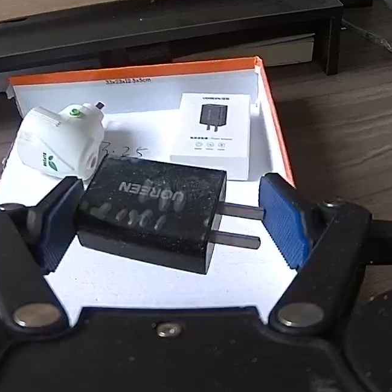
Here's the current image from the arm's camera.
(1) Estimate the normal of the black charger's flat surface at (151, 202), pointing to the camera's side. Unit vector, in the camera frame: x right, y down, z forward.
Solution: x=-0.03, y=-0.59, z=-0.81
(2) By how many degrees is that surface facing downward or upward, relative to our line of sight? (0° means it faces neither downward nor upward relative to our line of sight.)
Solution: 36 degrees up.
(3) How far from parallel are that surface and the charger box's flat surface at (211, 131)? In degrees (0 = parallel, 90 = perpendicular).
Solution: 3 degrees.
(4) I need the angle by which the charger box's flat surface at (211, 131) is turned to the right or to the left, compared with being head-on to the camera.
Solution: 2 degrees left.
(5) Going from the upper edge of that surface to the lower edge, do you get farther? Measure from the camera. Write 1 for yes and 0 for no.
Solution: 0
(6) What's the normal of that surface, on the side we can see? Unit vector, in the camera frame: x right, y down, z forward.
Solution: x=-0.05, y=-0.63, z=-0.77
